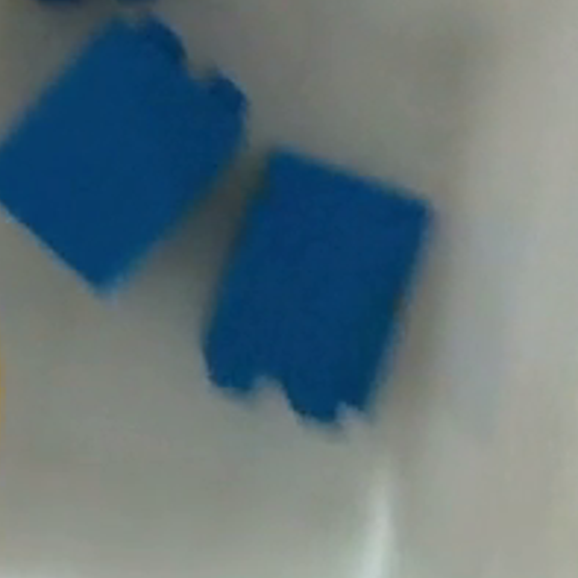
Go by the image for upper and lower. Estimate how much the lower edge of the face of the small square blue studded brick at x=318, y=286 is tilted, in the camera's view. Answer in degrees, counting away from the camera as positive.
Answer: 3
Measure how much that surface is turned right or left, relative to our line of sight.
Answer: 3° right.
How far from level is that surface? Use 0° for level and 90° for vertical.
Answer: 2°.
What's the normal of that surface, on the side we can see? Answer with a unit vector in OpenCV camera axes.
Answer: x=0.02, y=0.06, z=-1.00
